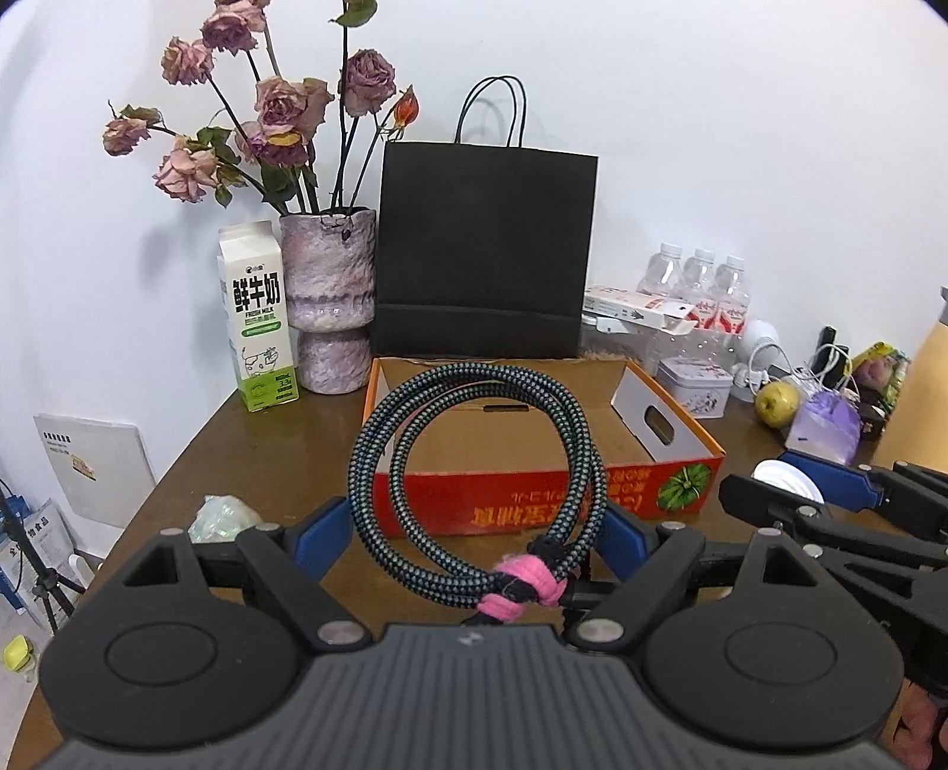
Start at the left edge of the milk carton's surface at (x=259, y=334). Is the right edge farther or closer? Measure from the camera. farther
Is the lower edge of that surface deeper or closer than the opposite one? deeper
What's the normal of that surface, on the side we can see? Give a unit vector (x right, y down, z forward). x=0.62, y=0.36, z=-0.70
